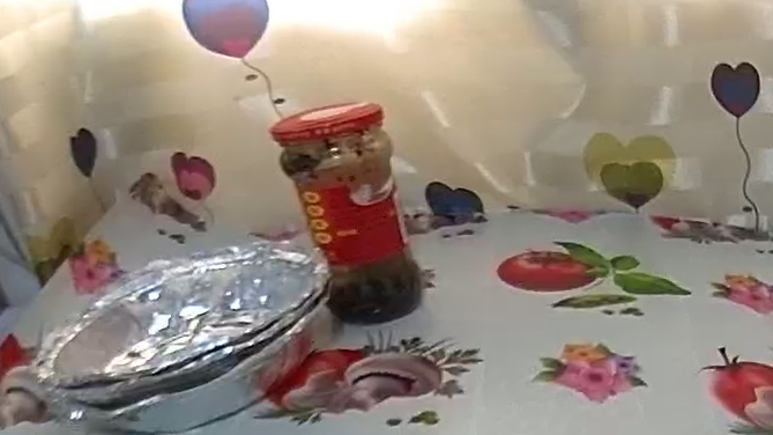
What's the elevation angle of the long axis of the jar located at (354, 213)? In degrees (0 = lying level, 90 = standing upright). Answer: 89 deg
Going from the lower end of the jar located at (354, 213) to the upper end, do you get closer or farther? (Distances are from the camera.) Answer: closer
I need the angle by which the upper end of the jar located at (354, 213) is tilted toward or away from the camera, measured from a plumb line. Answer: 1 deg away
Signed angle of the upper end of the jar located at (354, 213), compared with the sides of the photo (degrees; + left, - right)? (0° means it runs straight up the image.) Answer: 16
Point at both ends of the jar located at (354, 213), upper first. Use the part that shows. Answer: (322, 107) and (383, 321)
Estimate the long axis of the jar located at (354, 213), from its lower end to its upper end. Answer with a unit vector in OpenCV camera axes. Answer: x=-0.20, y=-0.93, z=-0.30
